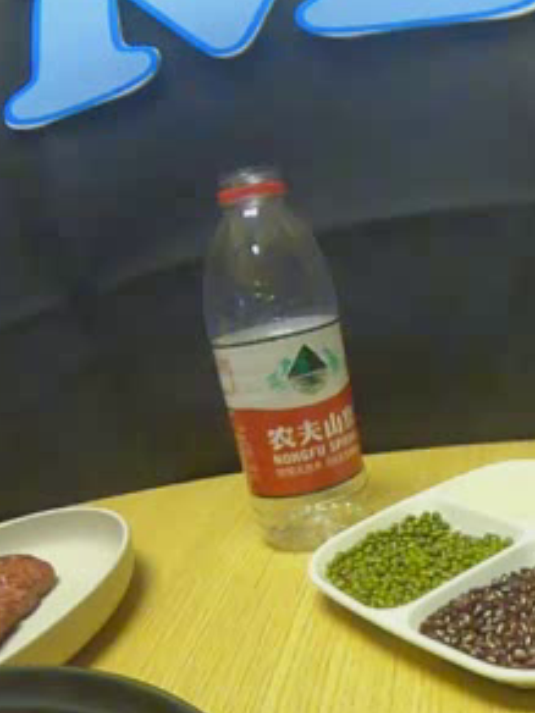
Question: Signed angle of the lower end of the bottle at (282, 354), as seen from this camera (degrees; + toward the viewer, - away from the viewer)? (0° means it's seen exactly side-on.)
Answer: -2

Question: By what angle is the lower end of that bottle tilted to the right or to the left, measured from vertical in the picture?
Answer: right by 10 degrees

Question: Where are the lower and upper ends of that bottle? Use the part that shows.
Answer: (320, 546) and (253, 167)

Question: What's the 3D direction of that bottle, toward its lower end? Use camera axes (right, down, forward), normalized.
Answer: [0.18, 0.98, 0.03]

